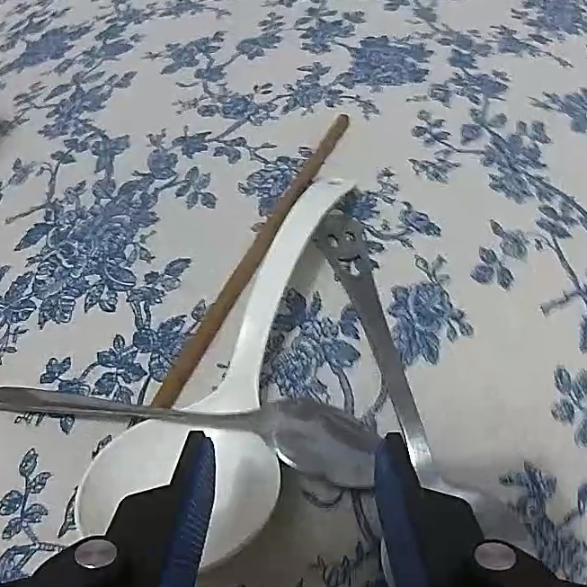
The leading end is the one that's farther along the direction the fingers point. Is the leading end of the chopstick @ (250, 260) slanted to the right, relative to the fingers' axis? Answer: yes
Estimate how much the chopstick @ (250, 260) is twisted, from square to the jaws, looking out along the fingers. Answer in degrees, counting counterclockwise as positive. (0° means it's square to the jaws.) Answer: -34
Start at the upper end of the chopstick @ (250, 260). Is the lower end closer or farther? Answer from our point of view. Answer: closer
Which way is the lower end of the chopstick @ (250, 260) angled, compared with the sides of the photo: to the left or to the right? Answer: to the left
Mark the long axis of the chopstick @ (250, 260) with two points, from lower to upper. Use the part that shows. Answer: (158, 408) and (346, 115)
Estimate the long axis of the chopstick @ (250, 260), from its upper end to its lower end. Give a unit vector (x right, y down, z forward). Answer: [-0.41, 0.74, -0.54]
